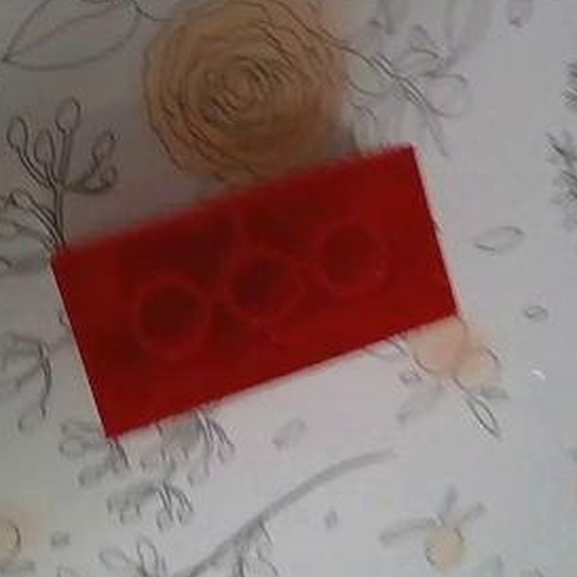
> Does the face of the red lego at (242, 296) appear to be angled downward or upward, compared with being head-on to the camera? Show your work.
Normal (right, down, forward): [0.25, 0.17, -0.95]
Result: Downward
